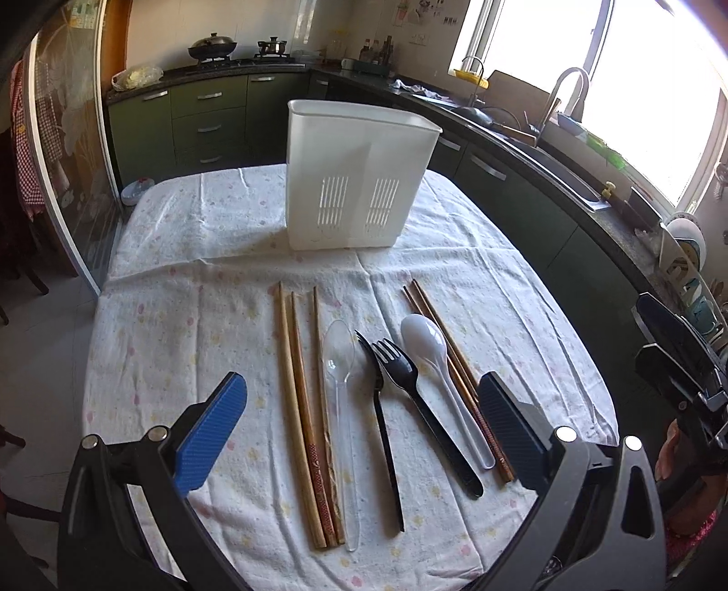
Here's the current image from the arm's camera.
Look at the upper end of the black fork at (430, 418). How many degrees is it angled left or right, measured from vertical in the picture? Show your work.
Ends: upper (380, 339); lower (479, 496)
Result: 32° left

